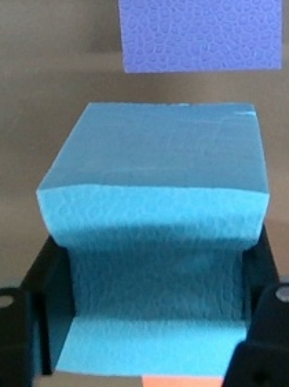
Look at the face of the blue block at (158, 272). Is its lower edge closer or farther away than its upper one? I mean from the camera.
farther away
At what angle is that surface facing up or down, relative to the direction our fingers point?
down by 8°
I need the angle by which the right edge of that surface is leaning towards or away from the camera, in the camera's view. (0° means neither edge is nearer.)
towards the camera by 6°
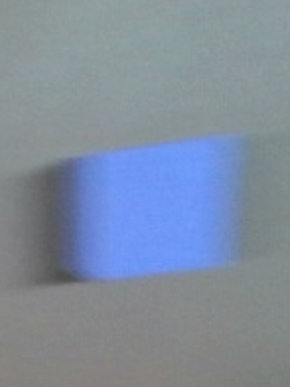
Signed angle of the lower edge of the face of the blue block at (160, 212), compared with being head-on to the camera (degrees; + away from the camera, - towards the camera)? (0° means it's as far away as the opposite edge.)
7
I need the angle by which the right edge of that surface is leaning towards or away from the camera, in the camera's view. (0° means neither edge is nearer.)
away from the camera by 18°
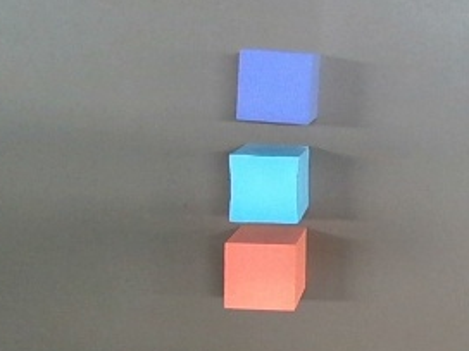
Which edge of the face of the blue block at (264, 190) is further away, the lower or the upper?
the lower edge
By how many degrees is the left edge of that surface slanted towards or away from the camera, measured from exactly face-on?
away from the camera by 14°
